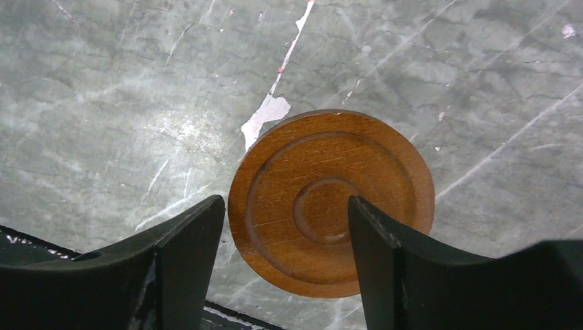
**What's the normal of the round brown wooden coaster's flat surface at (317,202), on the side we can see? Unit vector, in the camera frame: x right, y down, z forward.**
x=0.00, y=0.32, z=-0.95

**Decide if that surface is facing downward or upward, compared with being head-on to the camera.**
down

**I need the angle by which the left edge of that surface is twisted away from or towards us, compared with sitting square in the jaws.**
towards by 1°

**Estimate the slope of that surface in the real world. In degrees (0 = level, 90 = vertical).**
1°

